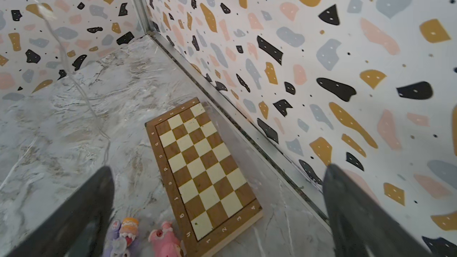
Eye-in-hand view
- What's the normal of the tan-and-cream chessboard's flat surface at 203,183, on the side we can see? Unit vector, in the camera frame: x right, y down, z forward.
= x=-0.08, y=-0.54, z=-0.84
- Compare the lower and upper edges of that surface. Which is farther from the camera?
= Upper
